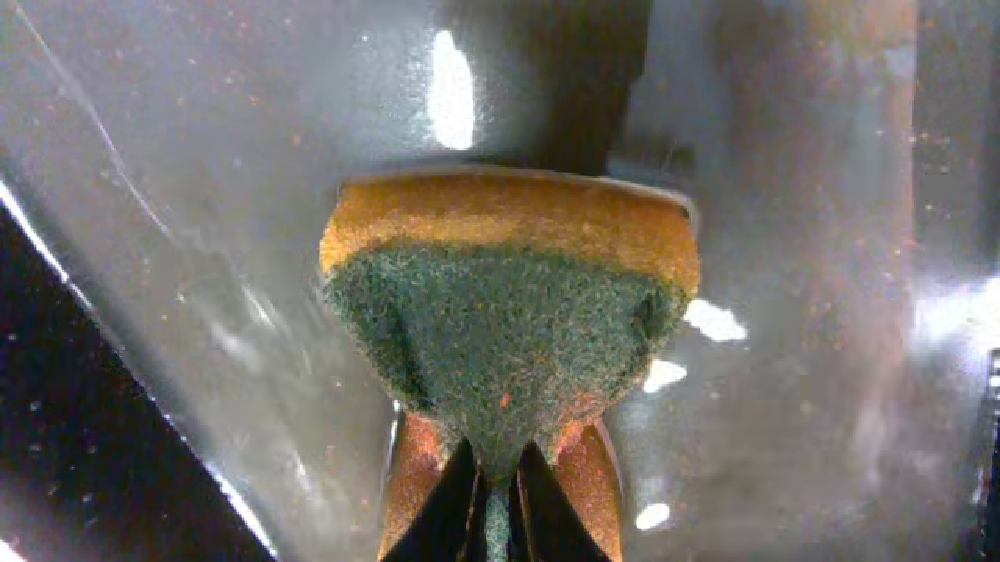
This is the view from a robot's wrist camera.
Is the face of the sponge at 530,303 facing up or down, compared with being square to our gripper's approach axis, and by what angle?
Up by 5°
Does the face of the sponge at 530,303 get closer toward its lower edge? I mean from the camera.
Nope
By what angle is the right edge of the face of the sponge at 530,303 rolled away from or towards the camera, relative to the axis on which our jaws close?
Towards by 2°
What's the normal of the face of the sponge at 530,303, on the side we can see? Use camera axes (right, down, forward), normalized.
[-0.04, 0.34, -0.94]
